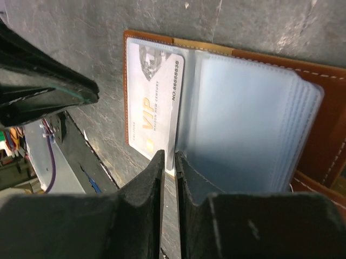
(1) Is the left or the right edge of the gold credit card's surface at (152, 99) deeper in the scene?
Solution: left
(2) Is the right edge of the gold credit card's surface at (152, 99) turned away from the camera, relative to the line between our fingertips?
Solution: no
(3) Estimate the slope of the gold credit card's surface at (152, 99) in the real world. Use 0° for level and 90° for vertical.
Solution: 1°
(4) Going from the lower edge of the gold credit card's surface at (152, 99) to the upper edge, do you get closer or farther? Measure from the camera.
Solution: closer
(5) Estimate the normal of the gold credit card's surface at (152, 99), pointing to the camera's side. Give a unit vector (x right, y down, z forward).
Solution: x=-0.71, y=0.27, z=-0.65
